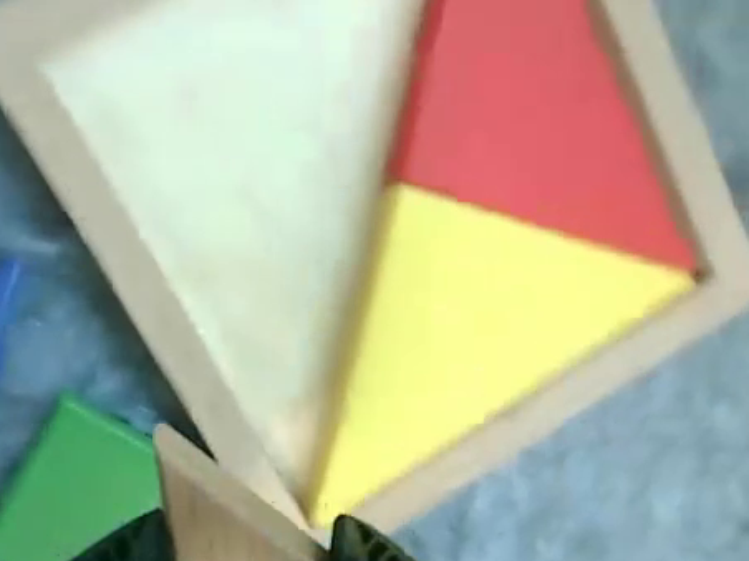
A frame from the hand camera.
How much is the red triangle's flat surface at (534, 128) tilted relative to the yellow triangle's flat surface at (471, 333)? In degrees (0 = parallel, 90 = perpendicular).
2°
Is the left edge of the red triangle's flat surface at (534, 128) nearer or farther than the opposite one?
nearer
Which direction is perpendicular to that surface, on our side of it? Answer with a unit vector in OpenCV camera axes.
x=0.38, y=-0.04, z=-0.92
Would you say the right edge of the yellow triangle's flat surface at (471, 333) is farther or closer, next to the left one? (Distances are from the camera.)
farther
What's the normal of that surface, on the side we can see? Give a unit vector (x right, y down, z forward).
x=0.36, y=-0.01, z=-0.93
